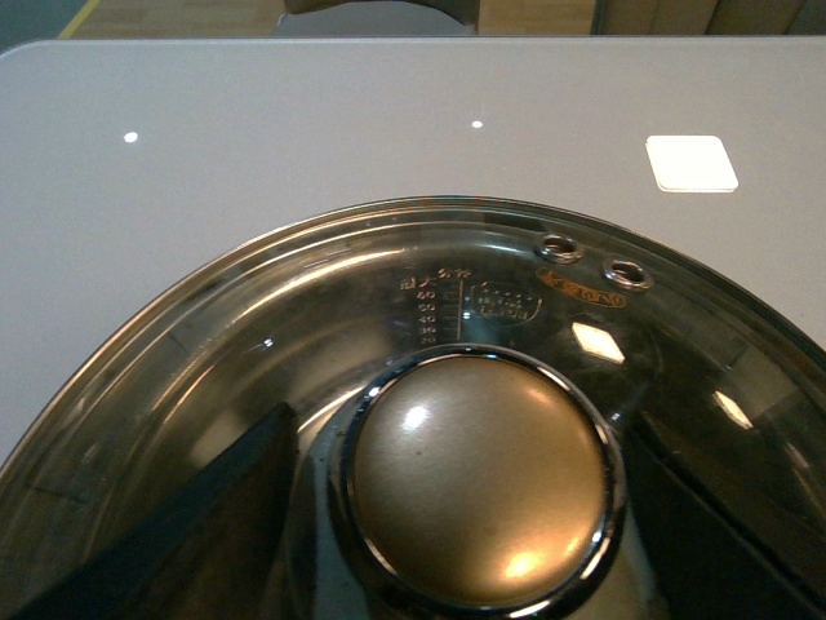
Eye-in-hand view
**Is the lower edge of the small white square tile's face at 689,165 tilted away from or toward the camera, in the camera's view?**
toward

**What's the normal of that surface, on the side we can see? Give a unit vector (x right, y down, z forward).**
[-0.04, -0.57, -0.82]

